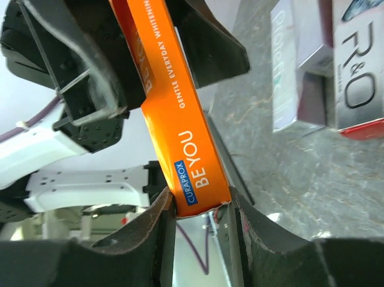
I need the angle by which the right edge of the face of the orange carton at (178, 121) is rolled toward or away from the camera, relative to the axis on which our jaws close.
7° toward.
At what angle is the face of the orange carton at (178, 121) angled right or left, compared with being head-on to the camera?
13° left.
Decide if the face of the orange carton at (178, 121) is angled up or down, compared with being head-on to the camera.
Up.
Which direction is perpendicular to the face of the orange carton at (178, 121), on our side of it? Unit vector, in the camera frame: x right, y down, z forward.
x=-0.18, y=-0.08, z=-0.98
